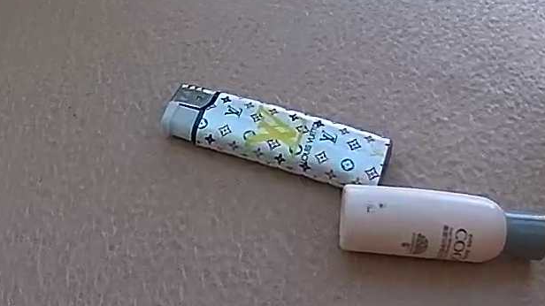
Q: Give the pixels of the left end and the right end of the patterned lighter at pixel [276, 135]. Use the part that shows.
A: [165, 104] and [385, 171]
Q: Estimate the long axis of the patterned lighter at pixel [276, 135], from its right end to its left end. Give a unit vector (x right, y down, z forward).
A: (-0.93, -0.28, 0.24)
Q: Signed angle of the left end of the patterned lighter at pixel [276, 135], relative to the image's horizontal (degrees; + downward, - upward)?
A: -17
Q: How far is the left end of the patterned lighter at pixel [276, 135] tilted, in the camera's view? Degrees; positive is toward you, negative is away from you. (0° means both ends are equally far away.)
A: -15
